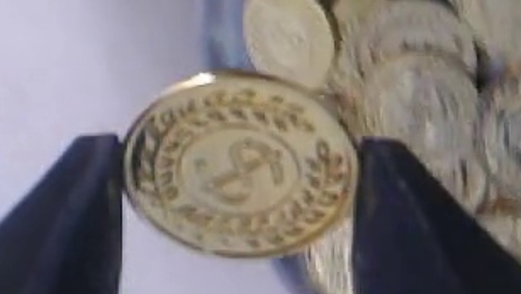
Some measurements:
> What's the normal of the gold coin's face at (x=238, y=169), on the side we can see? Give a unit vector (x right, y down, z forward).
x=-0.01, y=0.65, z=-0.76
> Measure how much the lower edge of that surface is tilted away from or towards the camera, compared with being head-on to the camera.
42 degrees away from the camera
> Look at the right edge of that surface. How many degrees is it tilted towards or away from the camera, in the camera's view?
2 degrees towards the camera
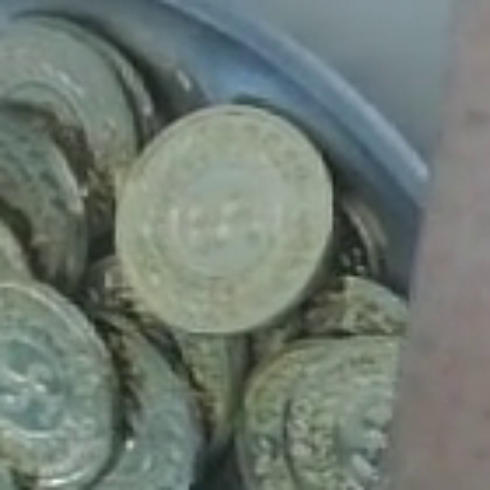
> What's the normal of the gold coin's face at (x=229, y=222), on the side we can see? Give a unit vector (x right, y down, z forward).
x=-0.58, y=-0.15, z=-0.80
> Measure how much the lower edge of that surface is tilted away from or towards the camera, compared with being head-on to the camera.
12 degrees towards the camera
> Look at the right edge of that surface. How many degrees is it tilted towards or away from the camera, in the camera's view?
36 degrees towards the camera
